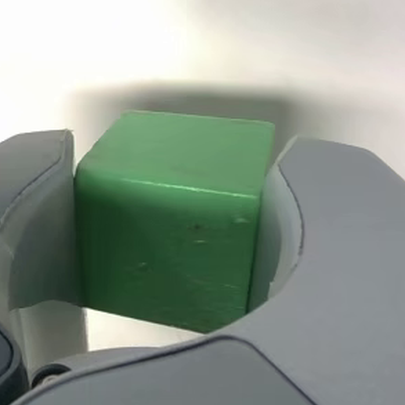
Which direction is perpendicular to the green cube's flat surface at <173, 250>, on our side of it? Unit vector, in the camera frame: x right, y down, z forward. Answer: x=-0.09, y=0.48, z=-0.87
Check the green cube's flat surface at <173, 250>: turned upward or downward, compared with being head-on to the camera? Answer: Down
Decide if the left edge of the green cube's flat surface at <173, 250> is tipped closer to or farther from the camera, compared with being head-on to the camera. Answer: Farther
